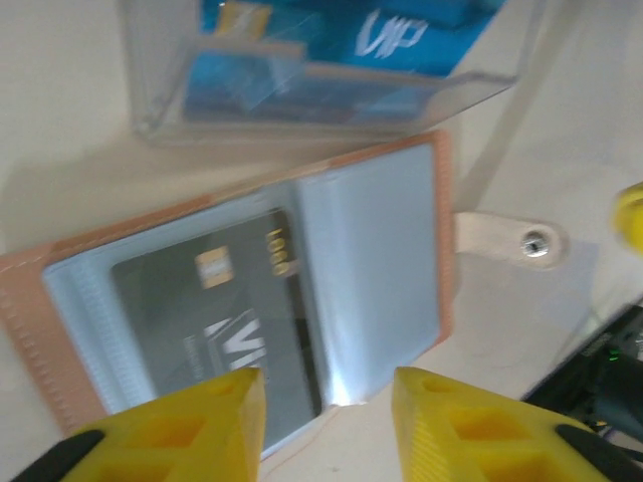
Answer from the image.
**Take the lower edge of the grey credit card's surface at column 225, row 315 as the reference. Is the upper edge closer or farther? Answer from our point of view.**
closer

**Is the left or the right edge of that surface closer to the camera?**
left

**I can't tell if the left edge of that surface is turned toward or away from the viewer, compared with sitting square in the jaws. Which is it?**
toward

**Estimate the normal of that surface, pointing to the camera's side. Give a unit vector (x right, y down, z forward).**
(0.55, 0.22, -0.80)

